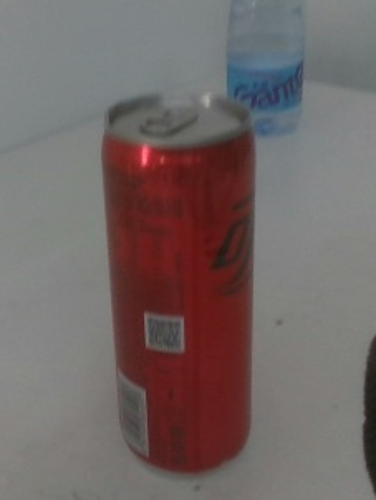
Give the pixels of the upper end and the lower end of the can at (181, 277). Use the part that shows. (176, 95) and (187, 471)
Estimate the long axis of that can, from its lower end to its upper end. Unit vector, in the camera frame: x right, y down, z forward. [-0.02, -0.84, -0.54]
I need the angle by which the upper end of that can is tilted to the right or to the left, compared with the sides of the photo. To the left by 2 deg.
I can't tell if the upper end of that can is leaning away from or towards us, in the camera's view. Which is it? Towards us.
